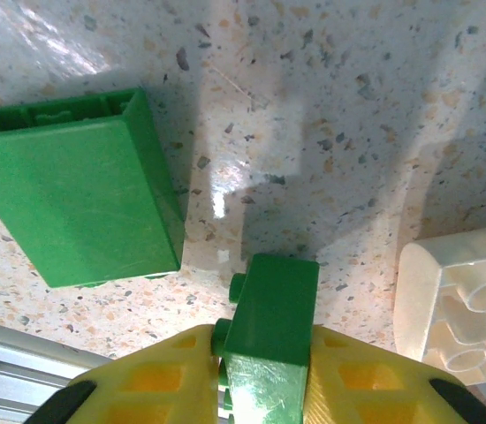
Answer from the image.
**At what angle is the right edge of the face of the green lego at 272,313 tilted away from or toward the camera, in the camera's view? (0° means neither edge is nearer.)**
1° toward.

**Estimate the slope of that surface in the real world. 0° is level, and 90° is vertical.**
85°.

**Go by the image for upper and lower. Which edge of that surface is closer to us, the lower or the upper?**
Lower.

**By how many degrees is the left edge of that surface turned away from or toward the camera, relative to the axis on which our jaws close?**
2° away.

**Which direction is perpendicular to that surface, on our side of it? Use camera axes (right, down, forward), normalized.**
[-0.07, -0.73, -0.68]

